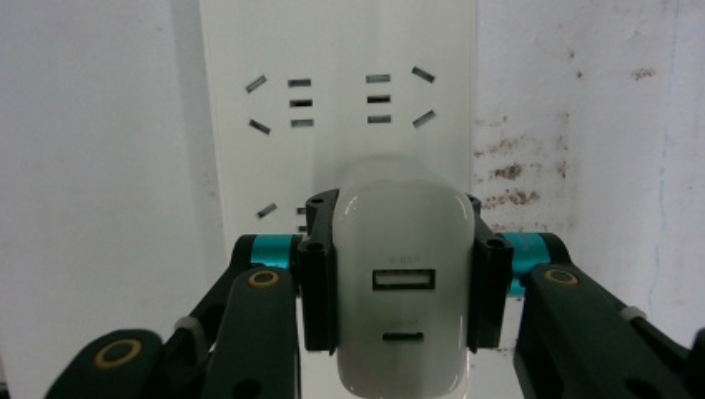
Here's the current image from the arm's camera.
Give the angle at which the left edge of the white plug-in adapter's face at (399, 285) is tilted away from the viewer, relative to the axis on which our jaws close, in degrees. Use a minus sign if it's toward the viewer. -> 1
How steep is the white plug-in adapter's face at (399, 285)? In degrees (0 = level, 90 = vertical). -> 3 degrees
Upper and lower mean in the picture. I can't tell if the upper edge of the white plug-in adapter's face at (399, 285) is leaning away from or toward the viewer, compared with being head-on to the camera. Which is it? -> toward
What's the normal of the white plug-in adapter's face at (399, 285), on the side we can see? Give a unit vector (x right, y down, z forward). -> [-0.02, 0.19, -0.98]
